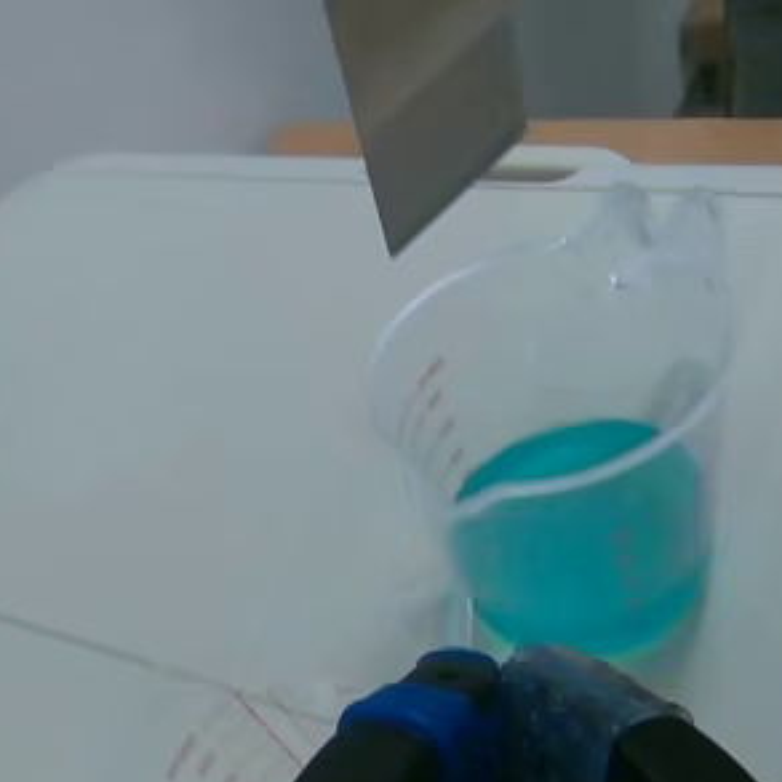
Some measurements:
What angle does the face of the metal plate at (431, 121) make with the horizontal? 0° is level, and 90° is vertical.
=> 82°
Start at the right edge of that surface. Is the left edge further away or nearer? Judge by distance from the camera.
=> Nearer
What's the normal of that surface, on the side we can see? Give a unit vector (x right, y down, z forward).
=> [0.54, 0.28, -0.79]
